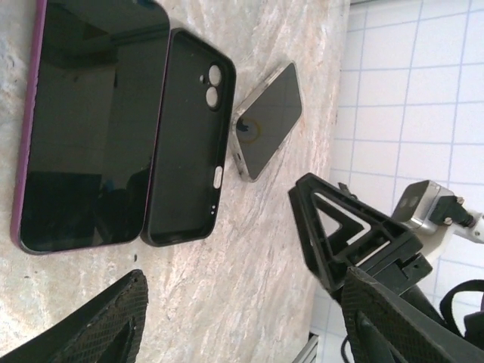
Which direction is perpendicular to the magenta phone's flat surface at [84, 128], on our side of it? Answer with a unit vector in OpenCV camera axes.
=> (0.83, 0.13, -0.54)
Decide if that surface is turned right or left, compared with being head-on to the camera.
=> right
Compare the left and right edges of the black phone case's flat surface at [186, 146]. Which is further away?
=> the right edge
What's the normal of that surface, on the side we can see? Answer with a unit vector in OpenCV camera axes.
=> (0.85, 0.11, -0.51)
